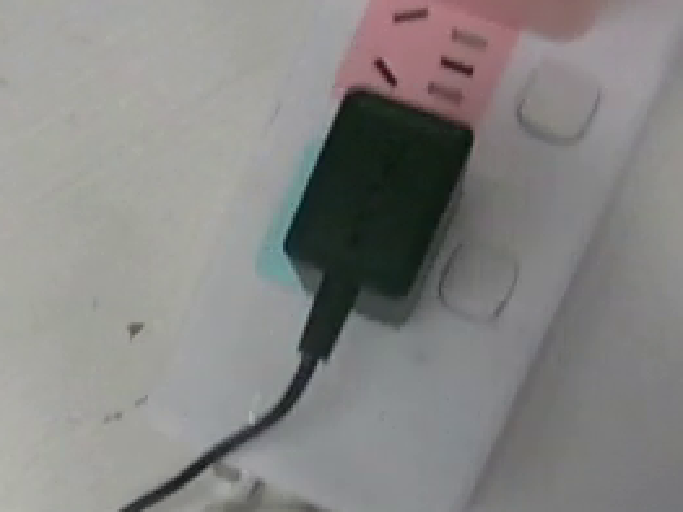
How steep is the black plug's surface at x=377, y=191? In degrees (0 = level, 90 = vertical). 1 degree.
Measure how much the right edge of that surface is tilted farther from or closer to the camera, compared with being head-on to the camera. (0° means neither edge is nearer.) 3 degrees closer to the camera.
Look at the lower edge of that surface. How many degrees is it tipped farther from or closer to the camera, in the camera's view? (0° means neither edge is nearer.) 14 degrees closer to the camera.
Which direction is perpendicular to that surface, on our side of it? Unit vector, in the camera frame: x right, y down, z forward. x=-0.08, y=-0.18, z=-0.98
